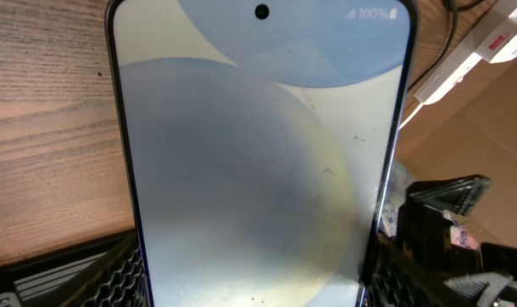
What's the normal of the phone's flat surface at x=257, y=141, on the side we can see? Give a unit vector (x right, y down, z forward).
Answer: [0.03, 0.36, -0.93]
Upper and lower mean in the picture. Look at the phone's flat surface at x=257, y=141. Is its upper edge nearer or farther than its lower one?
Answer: nearer
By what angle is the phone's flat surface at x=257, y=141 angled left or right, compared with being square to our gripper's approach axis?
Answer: left by 1 deg
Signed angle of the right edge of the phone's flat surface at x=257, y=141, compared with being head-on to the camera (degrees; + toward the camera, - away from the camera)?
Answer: -2
